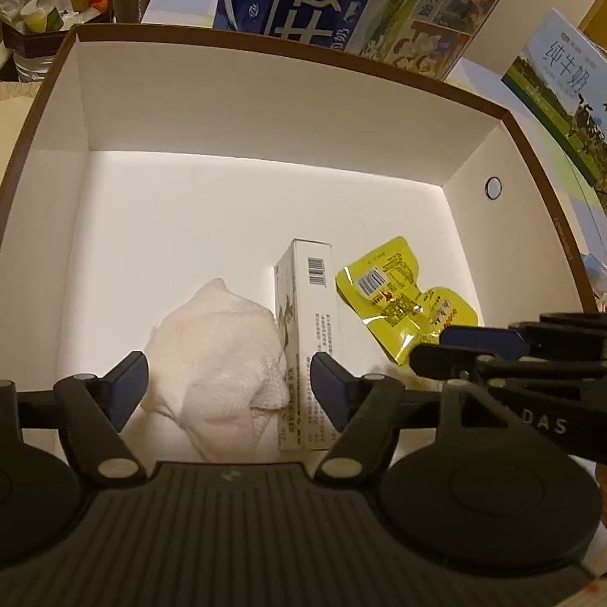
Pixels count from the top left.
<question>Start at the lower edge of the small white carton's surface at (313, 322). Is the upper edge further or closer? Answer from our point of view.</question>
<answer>further</answer>
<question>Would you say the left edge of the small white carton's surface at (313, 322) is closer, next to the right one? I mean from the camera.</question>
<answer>yes</answer>
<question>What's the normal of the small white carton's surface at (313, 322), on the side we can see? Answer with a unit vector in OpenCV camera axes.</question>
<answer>(0.36, -0.35, -0.87)</answer>
